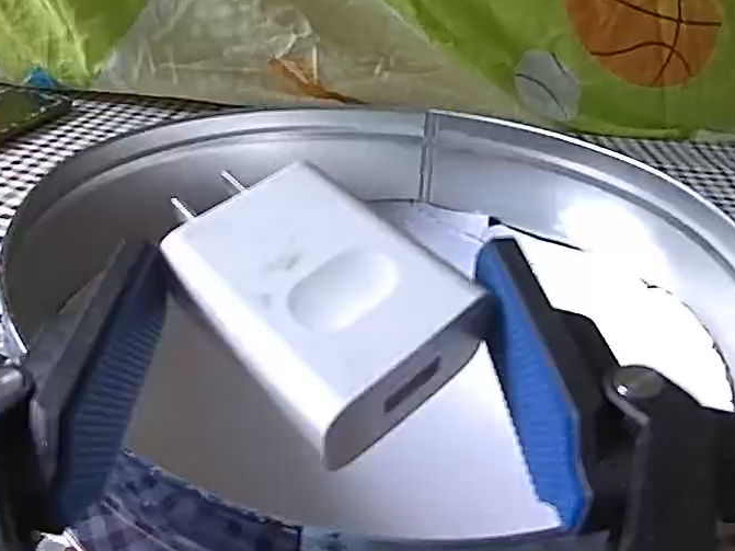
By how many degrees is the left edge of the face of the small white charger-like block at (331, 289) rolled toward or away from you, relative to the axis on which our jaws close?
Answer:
5 degrees away from me
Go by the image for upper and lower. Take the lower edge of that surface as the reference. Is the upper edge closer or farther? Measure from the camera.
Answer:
farther
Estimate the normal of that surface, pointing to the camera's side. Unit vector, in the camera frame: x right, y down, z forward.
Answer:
(-0.01, -0.59, -0.81)
